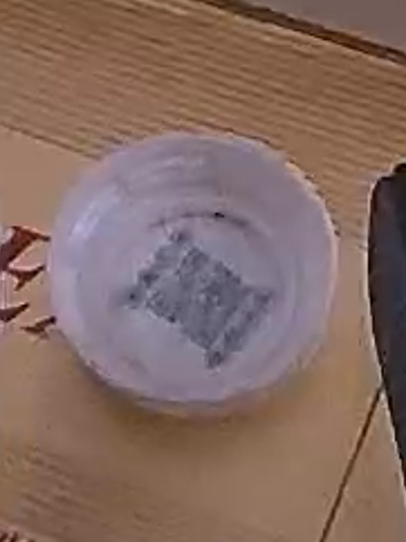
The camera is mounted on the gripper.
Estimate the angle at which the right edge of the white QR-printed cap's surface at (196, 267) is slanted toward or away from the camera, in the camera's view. Toward the camera by 7°
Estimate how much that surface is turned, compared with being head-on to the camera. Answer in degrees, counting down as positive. -13
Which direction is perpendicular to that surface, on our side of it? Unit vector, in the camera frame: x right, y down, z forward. x=-0.12, y=-0.22, z=-0.97
